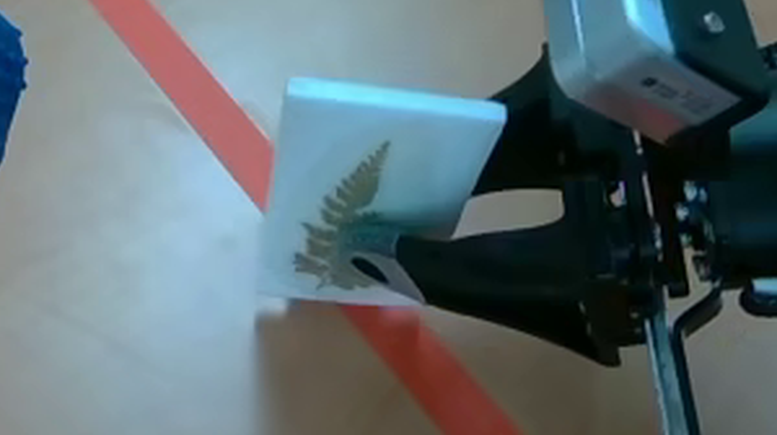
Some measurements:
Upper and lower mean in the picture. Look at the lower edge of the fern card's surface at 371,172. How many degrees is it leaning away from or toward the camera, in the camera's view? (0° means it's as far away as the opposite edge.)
52 degrees away from the camera
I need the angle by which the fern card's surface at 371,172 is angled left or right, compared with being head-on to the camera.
3 degrees left
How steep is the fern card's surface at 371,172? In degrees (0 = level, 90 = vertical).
84 degrees
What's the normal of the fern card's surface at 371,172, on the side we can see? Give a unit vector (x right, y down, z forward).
x=-0.03, y=0.81, z=-0.59
